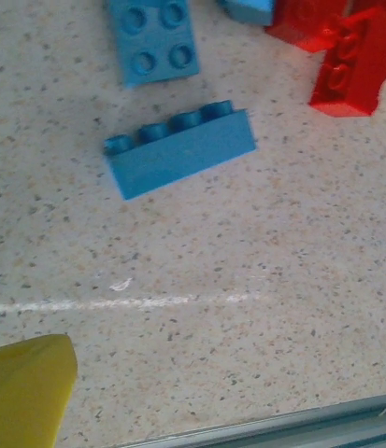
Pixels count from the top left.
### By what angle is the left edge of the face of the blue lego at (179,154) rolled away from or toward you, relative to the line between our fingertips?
23 deg toward

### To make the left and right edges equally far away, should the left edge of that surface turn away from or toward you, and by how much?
Turn it 14 deg away from me

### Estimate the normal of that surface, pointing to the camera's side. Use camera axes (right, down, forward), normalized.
x=0.28, y=0.22, z=-0.94

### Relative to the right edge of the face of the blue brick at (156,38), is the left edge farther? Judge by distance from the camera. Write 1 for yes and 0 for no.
0

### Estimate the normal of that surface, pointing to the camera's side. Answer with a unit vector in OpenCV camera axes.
x=0.29, y=0.24, z=-0.93

